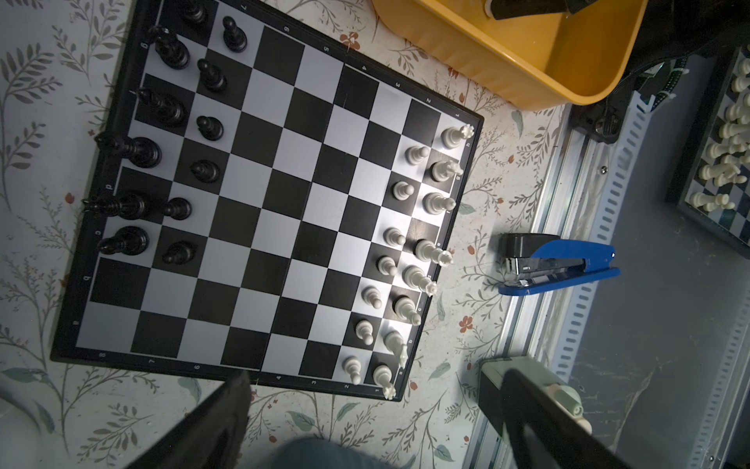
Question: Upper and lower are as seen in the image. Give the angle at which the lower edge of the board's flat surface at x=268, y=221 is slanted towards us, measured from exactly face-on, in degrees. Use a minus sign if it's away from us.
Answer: -4

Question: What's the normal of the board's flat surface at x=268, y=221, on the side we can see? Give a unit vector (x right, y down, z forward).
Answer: [0.26, 0.12, -0.96]

